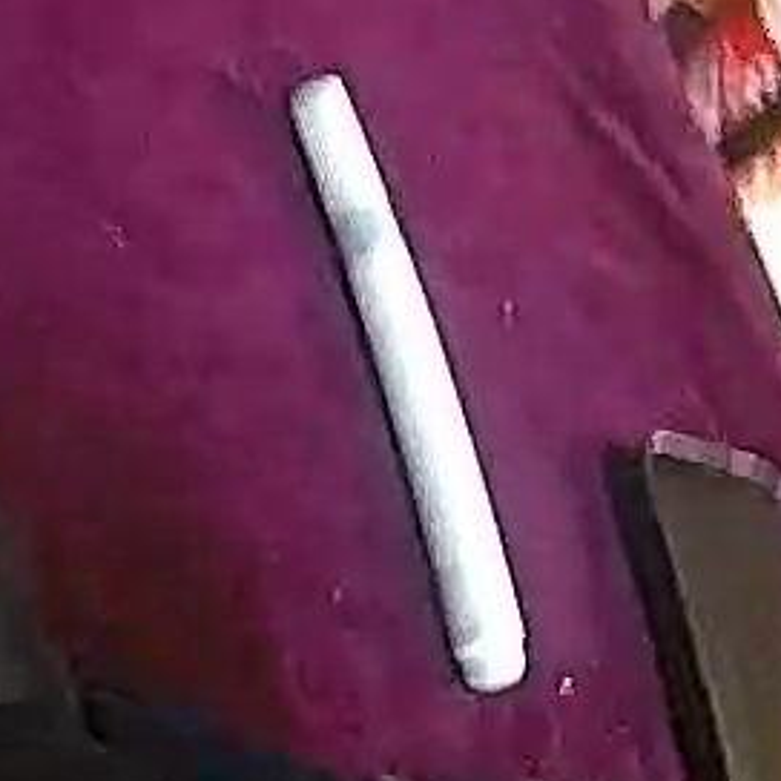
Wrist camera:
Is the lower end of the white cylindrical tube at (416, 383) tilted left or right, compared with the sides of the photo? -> right
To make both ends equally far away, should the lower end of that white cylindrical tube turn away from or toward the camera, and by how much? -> turn it 27° away from the camera
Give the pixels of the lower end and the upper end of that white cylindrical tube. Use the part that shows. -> (501, 691) and (309, 81)
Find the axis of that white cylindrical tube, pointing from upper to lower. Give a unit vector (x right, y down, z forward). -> [0.28, 0.85, -0.44]
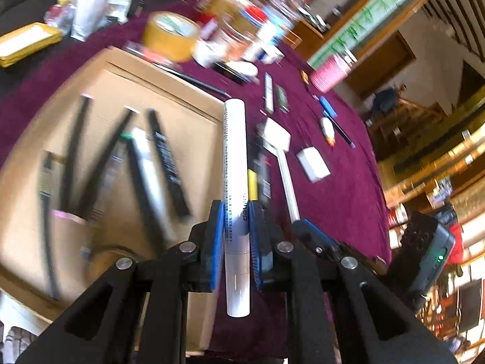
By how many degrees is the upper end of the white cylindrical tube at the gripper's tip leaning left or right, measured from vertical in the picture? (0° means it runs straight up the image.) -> 1° left
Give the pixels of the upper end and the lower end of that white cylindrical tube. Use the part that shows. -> (233, 98) and (239, 317)
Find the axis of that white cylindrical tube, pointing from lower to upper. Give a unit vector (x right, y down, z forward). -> [-0.03, -0.98, 0.20]
